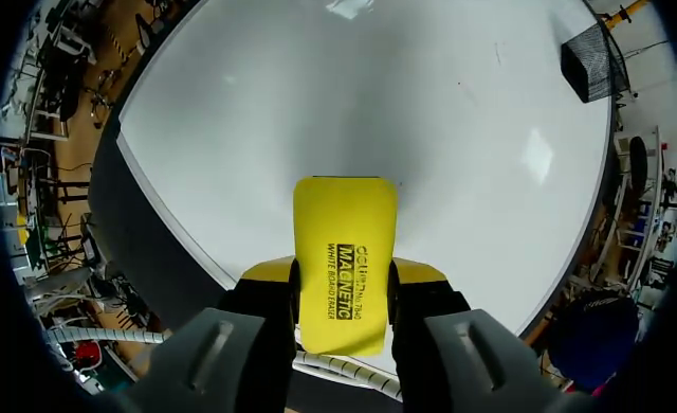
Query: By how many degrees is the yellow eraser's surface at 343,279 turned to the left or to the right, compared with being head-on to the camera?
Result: 1° left
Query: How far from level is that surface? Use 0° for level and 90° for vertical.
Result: 5°
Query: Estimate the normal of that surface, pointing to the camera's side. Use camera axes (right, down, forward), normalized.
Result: (-0.04, 0.07, -1.00)
